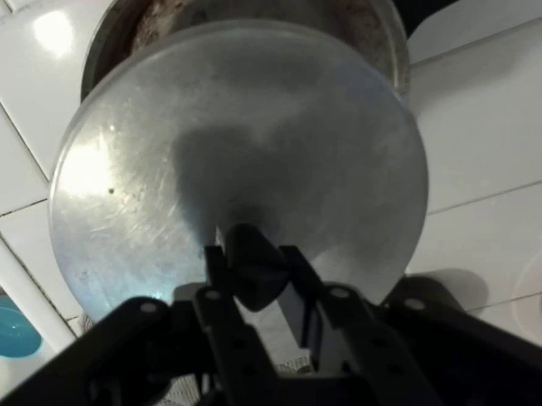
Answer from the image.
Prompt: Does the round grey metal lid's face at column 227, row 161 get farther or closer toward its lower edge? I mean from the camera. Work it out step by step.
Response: Normal (right, down, forward): (0.18, 0.43, -0.88)
Result: farther

